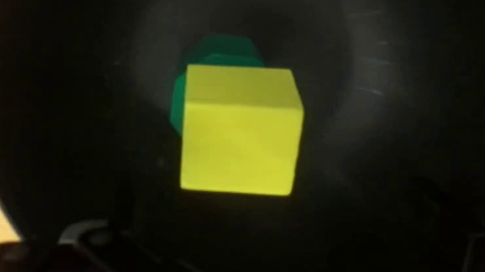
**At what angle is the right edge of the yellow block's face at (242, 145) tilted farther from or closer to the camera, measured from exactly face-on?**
3 deg farther from the camera.

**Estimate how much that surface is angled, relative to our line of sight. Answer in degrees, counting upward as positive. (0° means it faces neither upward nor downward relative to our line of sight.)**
-24

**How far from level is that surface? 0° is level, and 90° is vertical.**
2 deg.

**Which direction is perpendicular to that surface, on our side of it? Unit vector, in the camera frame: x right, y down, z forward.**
x=0.05, y=0.39, z=-0.92

